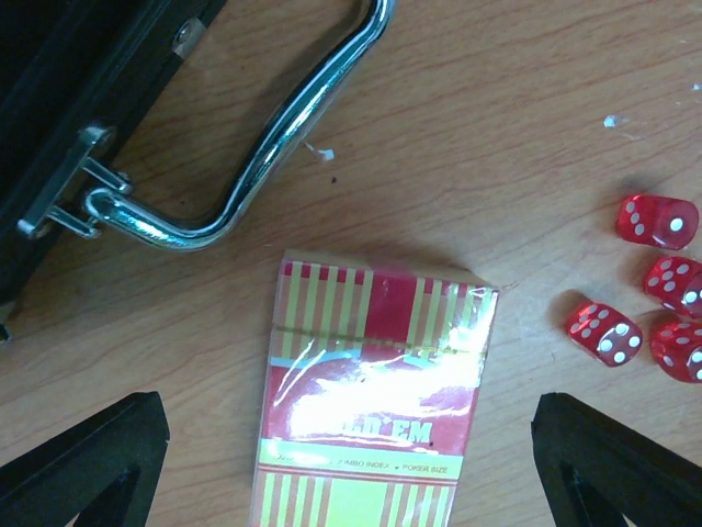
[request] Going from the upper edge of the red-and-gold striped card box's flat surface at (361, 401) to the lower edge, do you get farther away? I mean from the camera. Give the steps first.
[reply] Normal (right, down, forward): (0.07, 0.18, -0.98)
Result: yes
